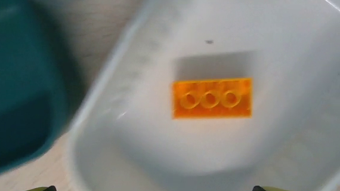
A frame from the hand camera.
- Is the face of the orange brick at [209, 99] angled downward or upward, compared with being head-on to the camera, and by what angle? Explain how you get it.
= Normal (right, down, forward): (-0.15, 0.04, -0.99)
Result: Down by 3°.
